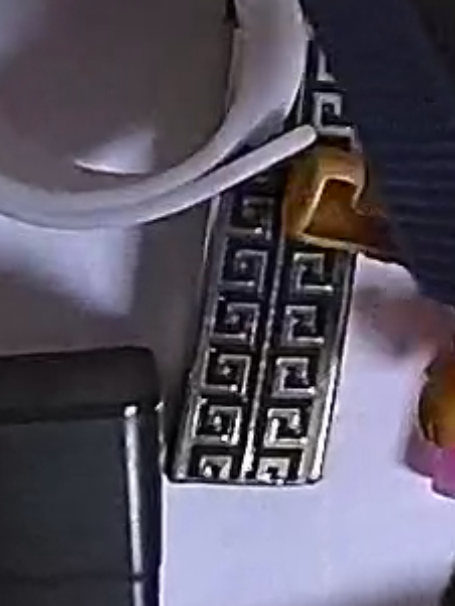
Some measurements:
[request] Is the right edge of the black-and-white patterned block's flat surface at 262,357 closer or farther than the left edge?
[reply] farther
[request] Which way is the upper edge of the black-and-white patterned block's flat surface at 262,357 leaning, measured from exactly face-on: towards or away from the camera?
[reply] towards the camera
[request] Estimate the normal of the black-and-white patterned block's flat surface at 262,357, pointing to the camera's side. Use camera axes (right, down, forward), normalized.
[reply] [0.13, 0.14, -0.98]
